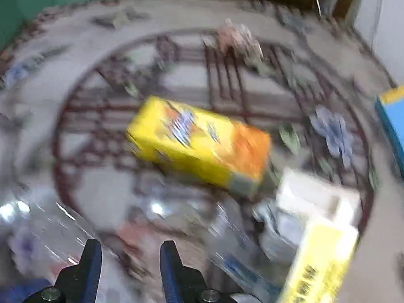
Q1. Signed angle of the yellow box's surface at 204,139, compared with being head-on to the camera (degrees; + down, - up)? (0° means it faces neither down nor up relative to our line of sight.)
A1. -38

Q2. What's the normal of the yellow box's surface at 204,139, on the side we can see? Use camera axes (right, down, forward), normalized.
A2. (0.08, -0.57, -0.82)

